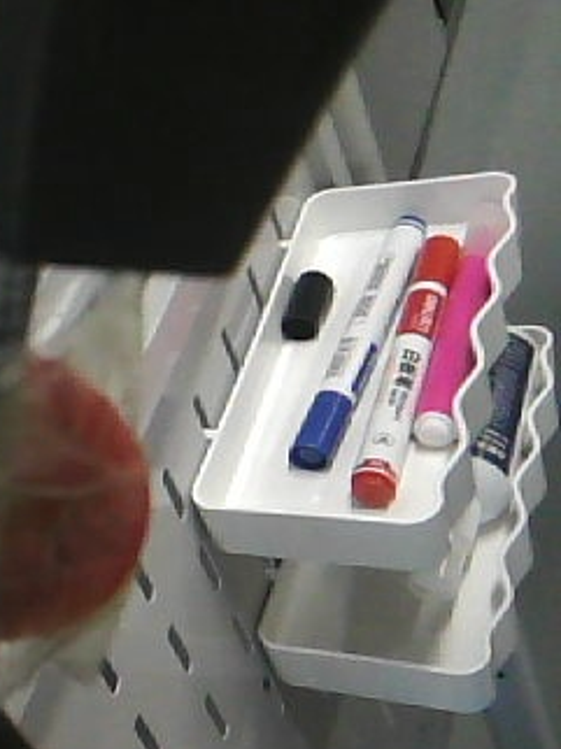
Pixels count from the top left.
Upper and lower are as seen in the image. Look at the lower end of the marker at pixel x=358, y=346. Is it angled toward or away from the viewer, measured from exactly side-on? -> toward the viewer
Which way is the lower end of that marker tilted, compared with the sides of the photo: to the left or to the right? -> to the left
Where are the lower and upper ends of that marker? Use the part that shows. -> x=305, y=470 and x=414, y=216
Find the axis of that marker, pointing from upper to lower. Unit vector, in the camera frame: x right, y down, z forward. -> [-0.28, 0.66, -0.69]
